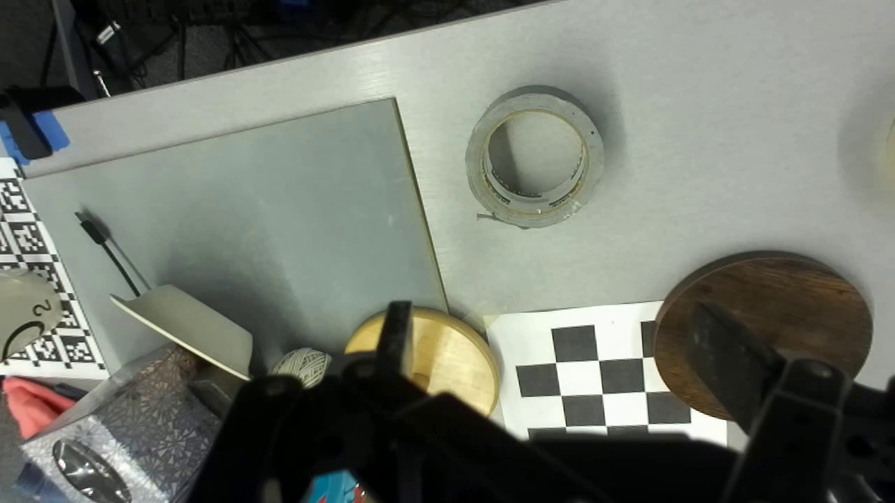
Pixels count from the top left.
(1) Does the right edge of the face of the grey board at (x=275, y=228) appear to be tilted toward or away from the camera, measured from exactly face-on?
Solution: Toward
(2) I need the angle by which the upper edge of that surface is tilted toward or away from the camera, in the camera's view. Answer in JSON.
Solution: {"direction": "toward", "degrees": 26}
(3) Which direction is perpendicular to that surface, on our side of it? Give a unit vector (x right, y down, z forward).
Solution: (-0.17, 0.43, -0.89)
